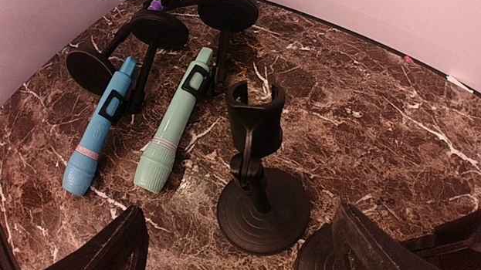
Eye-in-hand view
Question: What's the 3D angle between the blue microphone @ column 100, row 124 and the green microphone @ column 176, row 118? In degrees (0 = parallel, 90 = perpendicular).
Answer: 4 degrees.

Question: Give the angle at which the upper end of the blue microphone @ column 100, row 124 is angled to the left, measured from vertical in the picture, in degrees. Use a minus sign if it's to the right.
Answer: -24

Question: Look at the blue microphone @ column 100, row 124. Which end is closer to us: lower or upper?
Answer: Lower.

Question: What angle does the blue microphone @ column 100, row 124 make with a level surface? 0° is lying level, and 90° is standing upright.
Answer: 9 degrees.

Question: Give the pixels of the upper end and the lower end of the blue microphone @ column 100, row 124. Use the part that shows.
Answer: column 133, row 58 and column 72, row 193

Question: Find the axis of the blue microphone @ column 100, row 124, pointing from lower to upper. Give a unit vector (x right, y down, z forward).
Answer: (0.27, -0.92, 0.30)

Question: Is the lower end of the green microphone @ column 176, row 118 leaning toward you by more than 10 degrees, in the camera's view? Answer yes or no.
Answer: Yes.

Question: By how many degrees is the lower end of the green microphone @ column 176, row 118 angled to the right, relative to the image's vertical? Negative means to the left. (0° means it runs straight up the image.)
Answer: -24

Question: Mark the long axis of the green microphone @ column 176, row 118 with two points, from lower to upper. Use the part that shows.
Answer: column 145, row 189 and column 209, row 48

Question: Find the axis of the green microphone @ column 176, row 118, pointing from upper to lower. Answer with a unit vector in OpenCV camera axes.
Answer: (-0.30, 0.89, -0.35)

